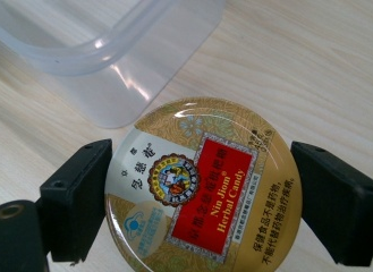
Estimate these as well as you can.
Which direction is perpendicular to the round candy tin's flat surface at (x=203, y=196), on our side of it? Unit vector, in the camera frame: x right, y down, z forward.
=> (0.07, -0.18, -0.98)
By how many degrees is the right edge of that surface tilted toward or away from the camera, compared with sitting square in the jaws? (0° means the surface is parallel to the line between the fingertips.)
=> Away from the camera by 1 degree
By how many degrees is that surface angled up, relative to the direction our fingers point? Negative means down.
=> 28
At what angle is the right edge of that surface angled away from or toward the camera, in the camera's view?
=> Away from the camera by 8 degrees
